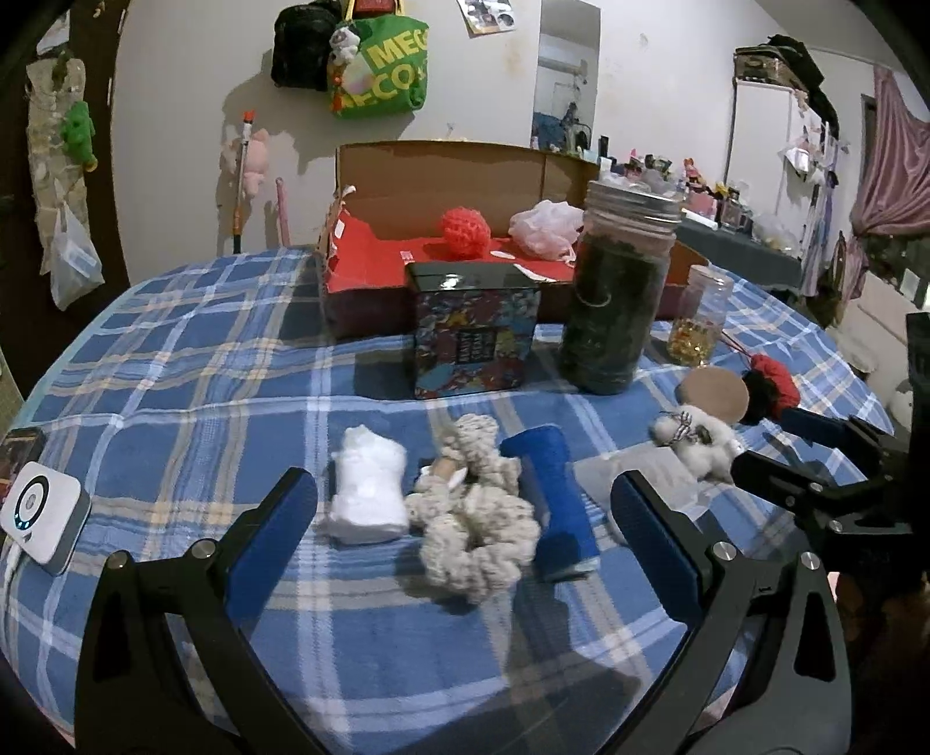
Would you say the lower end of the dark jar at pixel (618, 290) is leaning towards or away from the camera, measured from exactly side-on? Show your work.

Ends: lower (591, 395); upper (636, 185)
Axis, upper to lower (right, down, forward): x=-0.04, y=0.83, z=0.56
Result: Away from the camera

